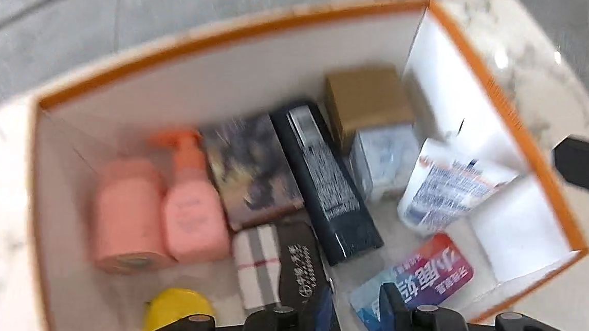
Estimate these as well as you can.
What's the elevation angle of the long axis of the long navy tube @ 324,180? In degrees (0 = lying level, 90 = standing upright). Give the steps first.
Ends: upper 289,104; lower 359,257
Axis, lower to upper (right, down, forward): (-0.37, -0.86, 0.36)
Up: (0.01, -0.47, -0.88)
Result: 5°
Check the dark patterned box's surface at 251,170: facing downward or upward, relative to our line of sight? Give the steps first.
Normal (right, down, forward): (0.00, -0.46, -0.89)
Result: up
